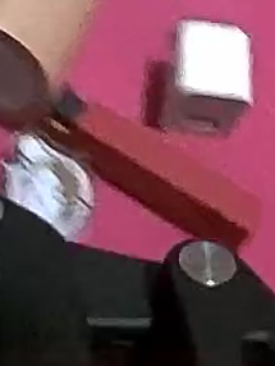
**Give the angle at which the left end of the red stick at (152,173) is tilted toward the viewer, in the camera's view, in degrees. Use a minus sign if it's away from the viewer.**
-2

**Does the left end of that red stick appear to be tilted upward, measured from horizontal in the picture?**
Yes

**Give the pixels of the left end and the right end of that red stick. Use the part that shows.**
(49,107) and (253,237)

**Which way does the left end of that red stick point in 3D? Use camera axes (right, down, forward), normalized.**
(-0.84, -0.55, 0.05)

